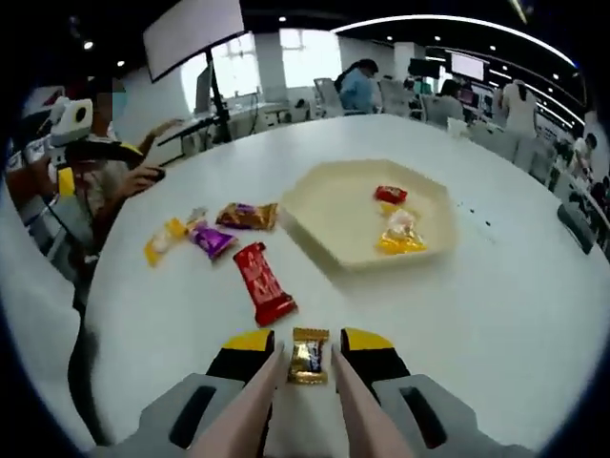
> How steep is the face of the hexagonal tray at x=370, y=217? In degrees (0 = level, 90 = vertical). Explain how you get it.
Normal (right, down, forward): (-0.12, -0.68, -0.72)
Up: (-0.11, -0.67, -0.73)
Result: 1 degree
